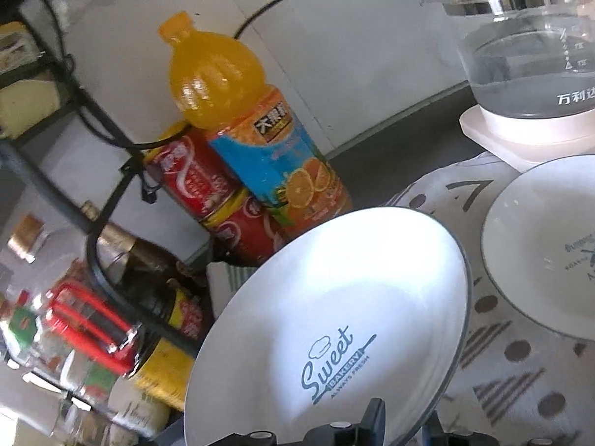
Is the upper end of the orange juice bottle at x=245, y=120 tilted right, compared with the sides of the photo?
No

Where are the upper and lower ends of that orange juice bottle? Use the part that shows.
x=166, y=21 and x=328, y=225

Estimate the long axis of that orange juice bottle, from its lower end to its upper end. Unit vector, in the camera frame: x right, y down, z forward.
(-0.60, -0.70, -0.38)

